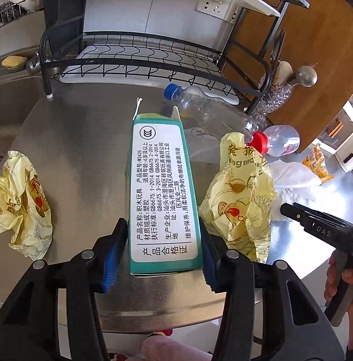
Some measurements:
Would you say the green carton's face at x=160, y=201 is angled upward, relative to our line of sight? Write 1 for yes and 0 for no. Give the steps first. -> Normal (right, down, forward): (0.18, -0.46, -0.87)
Result: 1
